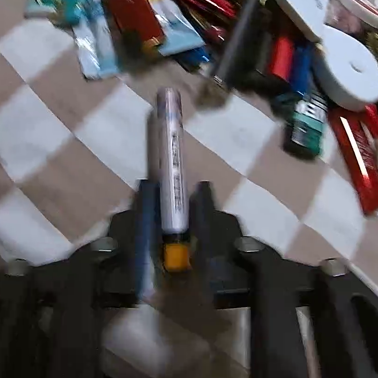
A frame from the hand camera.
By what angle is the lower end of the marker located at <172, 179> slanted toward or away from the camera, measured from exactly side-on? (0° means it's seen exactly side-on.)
16° toward
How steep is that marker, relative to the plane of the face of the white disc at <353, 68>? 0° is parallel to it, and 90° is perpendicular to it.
4°
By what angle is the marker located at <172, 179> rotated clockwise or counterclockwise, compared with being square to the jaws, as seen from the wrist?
4° counterclockwise
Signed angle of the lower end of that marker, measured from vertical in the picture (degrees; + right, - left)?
3
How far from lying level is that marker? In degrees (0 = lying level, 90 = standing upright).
5°
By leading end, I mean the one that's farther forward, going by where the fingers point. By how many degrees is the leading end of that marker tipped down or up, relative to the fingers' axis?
48° up
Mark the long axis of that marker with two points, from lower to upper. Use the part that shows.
<176, 271> and <168, 87>
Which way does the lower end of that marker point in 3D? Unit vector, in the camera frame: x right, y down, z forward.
(0.06, 0.97, -0.21)
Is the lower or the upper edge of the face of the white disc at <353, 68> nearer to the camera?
lower
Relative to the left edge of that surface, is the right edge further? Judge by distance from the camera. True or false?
true
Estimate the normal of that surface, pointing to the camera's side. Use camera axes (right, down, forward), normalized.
(0.14, -0.14, -0.98)
